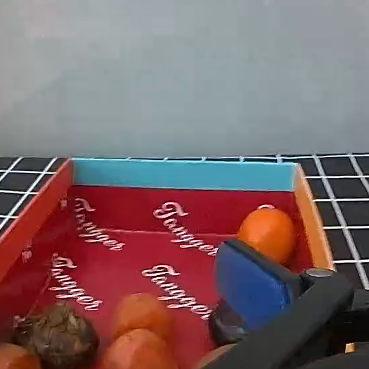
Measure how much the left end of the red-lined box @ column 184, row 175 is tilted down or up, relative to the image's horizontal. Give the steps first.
Ends: left column 71, row 171; right column 297, row 177
Result: 2 deg up.
